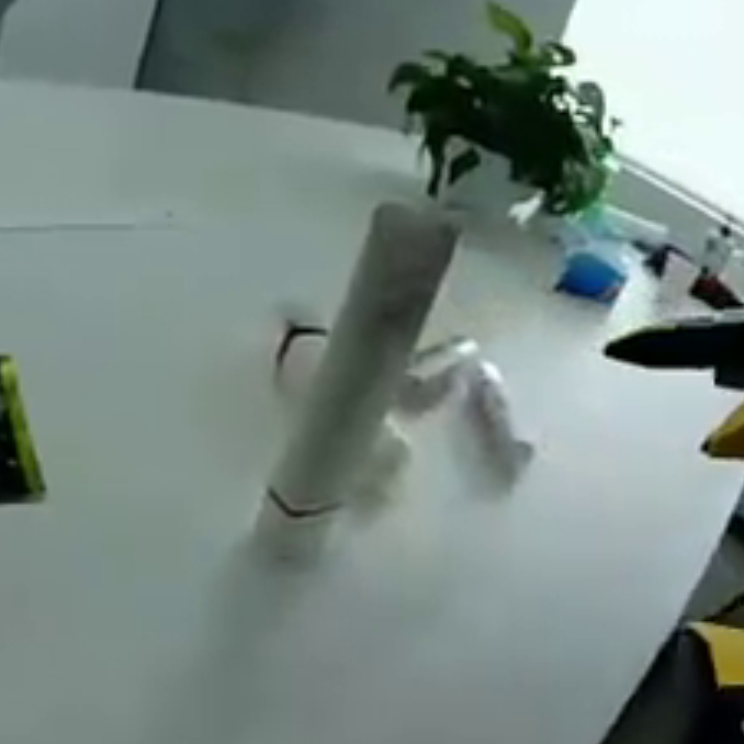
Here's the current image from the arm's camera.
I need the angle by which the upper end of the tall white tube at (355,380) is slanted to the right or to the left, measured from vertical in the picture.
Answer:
23 degrees to the right
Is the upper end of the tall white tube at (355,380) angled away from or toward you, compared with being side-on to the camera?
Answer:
toward me
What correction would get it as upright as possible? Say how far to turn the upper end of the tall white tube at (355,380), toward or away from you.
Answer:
0 degrees
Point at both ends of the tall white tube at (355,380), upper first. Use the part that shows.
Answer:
(426,207) and (279,550)
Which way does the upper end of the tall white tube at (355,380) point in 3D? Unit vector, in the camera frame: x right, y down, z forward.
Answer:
x=0.36, y=-0.82, z=-0.44
